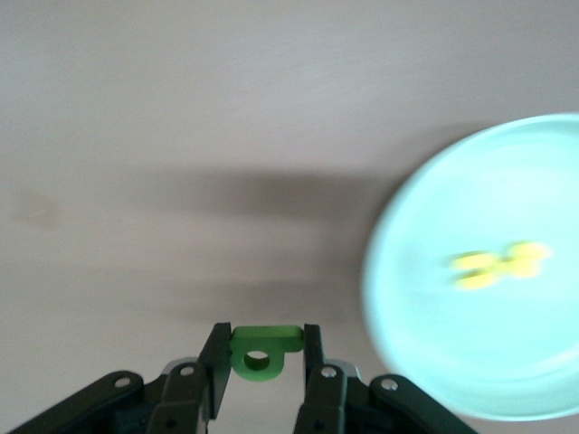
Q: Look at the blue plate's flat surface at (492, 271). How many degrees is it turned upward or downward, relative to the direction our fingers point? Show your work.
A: Normal (right, down, forward): [-0.05, 0.21, -0.98]
Fingers: [0.00, -0.11, 0.99]
Result: Downward by 6 degrees
